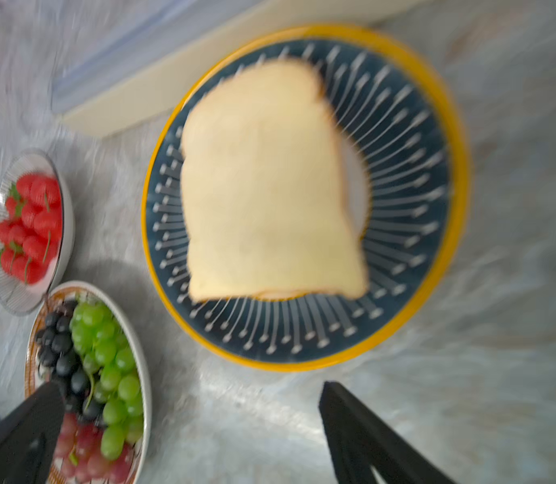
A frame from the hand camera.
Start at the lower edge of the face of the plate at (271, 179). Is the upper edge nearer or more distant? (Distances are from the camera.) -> more distant
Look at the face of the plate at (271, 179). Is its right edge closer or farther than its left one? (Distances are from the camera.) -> closer
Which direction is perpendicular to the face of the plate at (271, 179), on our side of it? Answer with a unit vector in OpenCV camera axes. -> x=-0.25, y=-0.09, z=-0.96
